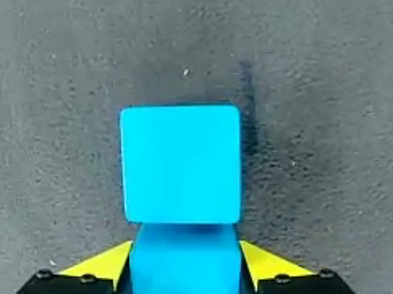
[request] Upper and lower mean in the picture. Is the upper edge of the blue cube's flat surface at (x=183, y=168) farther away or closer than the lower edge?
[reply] Closer
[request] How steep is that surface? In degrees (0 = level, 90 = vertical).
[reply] 1°
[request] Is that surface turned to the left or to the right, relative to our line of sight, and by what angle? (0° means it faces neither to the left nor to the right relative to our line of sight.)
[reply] Left by 6°
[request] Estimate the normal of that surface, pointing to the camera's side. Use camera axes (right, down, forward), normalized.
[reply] [-0.07, 0.11, -0.99]
